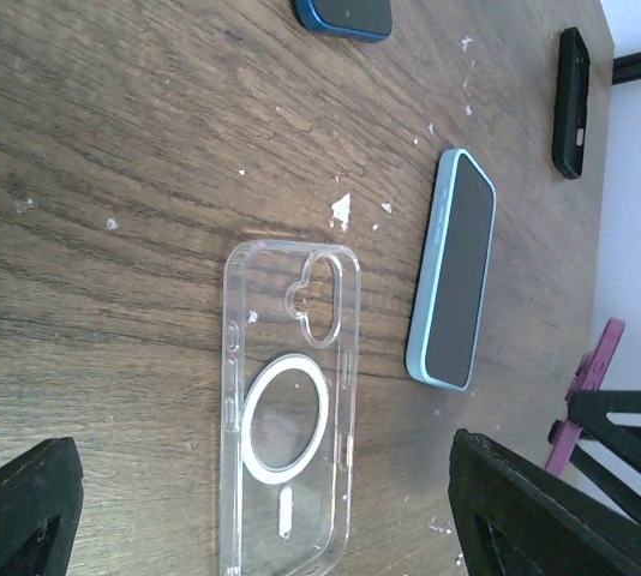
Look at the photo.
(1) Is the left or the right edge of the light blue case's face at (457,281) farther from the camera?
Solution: The right edge
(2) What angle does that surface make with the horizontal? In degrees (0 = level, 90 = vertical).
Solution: 0 degrees
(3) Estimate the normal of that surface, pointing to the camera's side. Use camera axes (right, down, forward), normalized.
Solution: x=0.78, y=0.03, z=-0.62
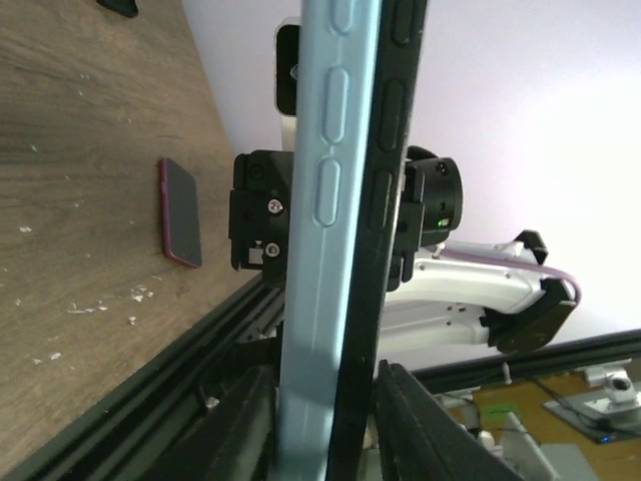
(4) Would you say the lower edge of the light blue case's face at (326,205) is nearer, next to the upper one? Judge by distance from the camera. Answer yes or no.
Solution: No
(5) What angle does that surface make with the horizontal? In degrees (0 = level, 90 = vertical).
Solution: 80 degrees
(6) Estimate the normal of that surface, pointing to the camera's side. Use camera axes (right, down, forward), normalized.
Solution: x=0.01, y=0.24, z=-0.97
